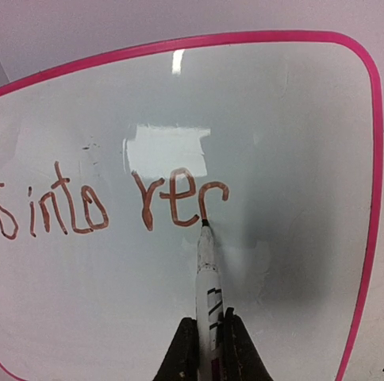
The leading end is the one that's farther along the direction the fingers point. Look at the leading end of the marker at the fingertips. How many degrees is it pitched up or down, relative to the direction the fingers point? 5° down.
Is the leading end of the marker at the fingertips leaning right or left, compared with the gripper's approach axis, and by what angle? 1° left.
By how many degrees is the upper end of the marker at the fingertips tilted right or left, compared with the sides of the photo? 2° left.
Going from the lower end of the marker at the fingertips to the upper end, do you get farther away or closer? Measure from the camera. Farther away.
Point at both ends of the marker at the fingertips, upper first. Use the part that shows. (206, 219) and (212, 380)
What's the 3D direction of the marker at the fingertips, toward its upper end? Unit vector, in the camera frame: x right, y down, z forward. [0.03, -0.36, 0.93]
